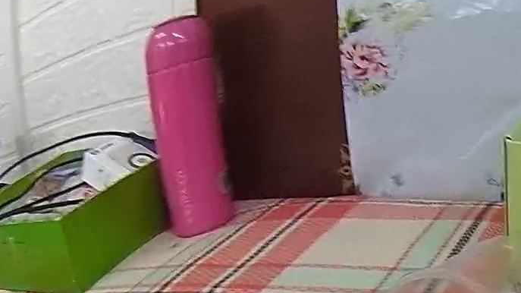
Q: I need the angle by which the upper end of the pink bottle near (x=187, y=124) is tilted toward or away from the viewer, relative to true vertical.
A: Away from the viewer by 5°.
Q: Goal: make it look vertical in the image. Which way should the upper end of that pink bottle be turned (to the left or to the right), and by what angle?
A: Turn it to the right by 5°.
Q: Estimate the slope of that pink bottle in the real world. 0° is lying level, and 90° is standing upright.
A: 84°.
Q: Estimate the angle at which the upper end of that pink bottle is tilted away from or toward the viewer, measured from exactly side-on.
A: Toward the viewer by 5°.
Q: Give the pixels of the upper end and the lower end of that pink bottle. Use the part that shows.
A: (x=182, y=15) and (x=203, y=233)
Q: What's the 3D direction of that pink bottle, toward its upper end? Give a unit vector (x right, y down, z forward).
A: x=-0.14, y=-0.98, z=-0.15
